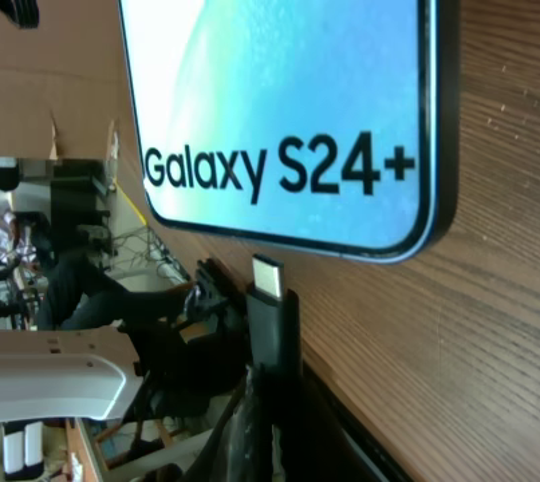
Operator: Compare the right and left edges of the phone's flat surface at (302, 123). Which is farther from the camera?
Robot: left
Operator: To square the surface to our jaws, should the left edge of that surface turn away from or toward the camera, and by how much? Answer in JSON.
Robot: {"turn": "toward", "degrees": 40}
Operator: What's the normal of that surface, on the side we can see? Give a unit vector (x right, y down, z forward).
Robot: x=-0.68, y=0.18, z=-0.71
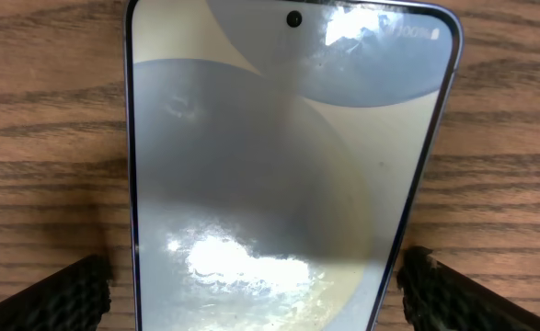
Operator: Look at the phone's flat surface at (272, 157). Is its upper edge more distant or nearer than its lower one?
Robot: nearer
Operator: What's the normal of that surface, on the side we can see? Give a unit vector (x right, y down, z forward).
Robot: x=0.05, y=0.35, z=-0.94
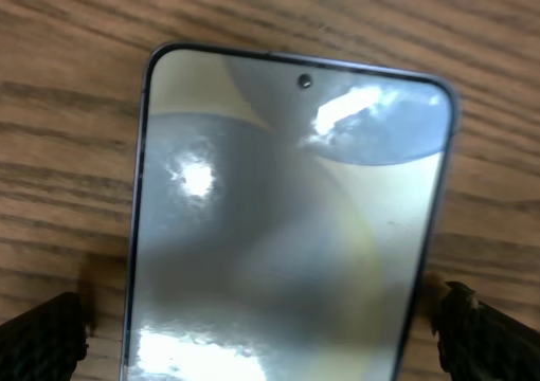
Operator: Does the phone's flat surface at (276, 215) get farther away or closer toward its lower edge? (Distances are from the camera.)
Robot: farther away
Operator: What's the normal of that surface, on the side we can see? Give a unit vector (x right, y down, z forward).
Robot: x=0.06, y=0.20, z=-0.98
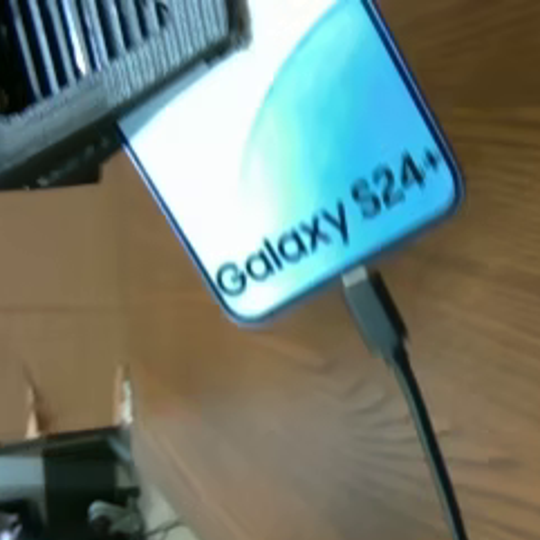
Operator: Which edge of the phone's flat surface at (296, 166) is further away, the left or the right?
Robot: left
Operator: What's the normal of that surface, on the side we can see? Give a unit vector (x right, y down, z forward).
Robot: x=-0.38, y=0.21, z=-0.90
